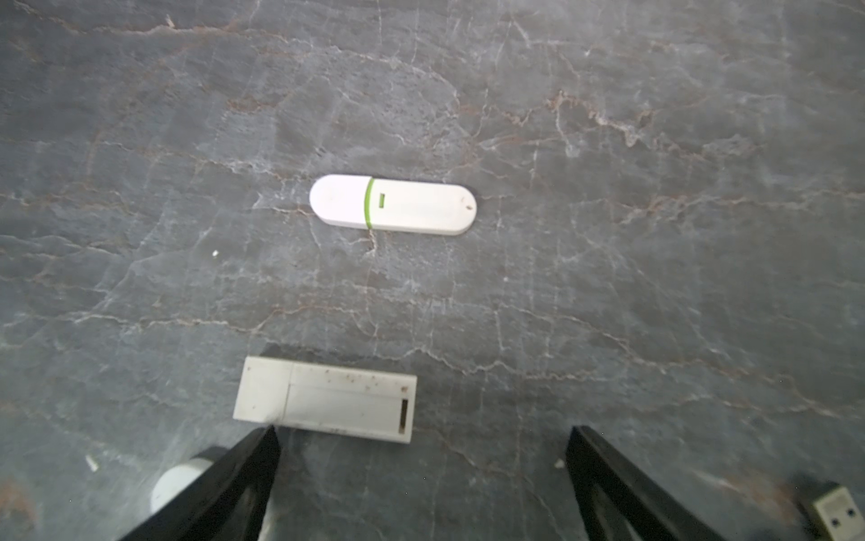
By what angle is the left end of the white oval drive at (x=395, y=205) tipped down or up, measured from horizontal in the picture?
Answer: 5 deg up
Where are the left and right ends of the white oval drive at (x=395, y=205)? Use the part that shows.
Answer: (x=309, y=198) and (x=476, y=213)
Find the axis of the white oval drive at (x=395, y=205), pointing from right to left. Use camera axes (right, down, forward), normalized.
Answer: x=-1.00, y=-0.09, z=-0.03
